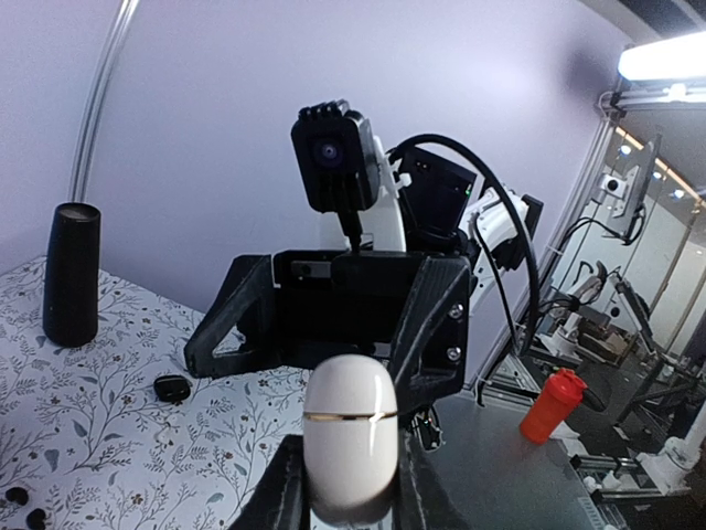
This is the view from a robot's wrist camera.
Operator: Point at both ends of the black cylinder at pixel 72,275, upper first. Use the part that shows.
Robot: 80,203 and 70,347
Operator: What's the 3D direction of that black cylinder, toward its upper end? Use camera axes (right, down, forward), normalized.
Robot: (0.35, -0.90, -0.26)
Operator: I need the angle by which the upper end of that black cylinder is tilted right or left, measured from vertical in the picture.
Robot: 4 deg right
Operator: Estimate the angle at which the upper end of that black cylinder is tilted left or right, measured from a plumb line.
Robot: 1 deg right
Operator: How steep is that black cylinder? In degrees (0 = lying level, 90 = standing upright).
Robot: 88 deg
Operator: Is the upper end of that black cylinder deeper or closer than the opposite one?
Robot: closer
